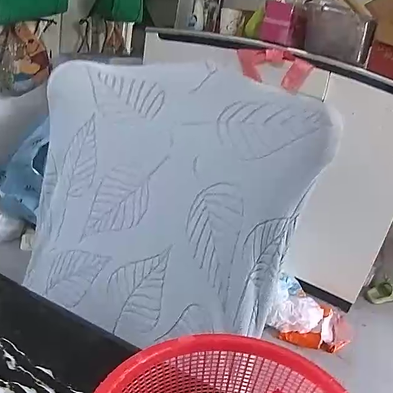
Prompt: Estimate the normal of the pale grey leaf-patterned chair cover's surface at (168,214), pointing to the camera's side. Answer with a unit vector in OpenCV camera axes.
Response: x=-0.30, y=-0.09, z=-0.95

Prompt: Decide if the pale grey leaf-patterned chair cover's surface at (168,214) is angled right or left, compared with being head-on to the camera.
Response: Left

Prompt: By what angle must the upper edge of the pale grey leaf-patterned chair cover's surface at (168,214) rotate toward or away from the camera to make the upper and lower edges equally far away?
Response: Turn it toward the camera by 2°

